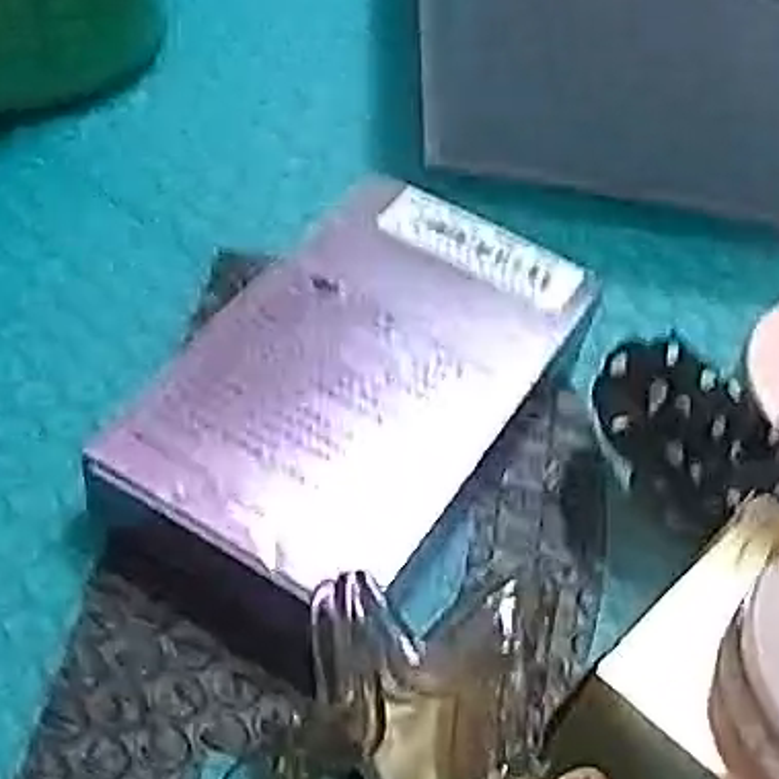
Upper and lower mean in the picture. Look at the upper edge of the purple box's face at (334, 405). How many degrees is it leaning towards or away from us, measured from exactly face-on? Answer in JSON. {"direction": "away", "degrees": 41}
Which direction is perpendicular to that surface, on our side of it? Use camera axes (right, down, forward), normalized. x=0.17, y=-0.66, z=-0.73
